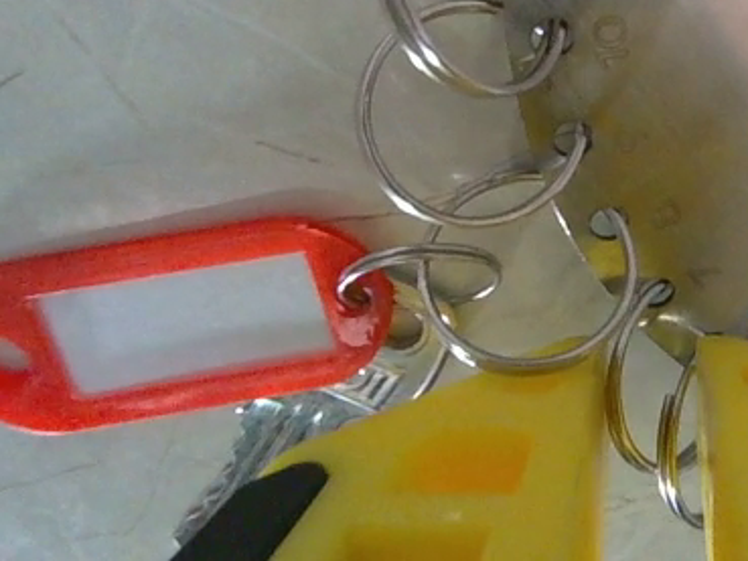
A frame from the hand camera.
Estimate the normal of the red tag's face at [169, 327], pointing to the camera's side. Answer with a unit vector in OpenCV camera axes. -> x=-0.10, y=0.59, z=-0.80
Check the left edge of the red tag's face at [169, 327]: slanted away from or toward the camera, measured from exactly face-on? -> away
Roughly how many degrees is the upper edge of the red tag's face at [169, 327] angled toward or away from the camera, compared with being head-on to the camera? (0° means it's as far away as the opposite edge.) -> toward by 40°
